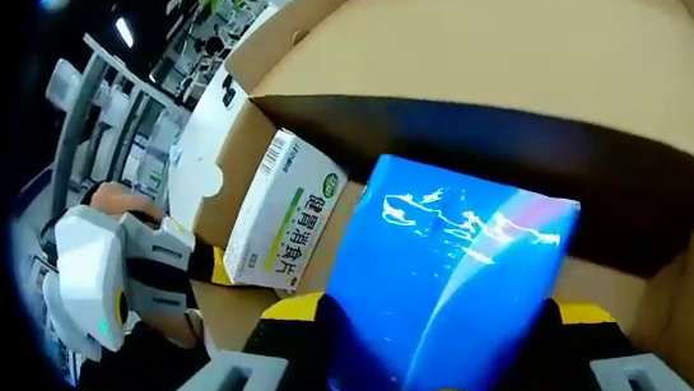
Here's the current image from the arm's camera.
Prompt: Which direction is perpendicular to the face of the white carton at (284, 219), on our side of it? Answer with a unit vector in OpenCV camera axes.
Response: (0.60, 0.31, -0.73)

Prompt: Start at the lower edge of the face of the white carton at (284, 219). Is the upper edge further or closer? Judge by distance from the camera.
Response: Closer.

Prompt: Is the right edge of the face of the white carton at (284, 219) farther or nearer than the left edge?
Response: Farther.

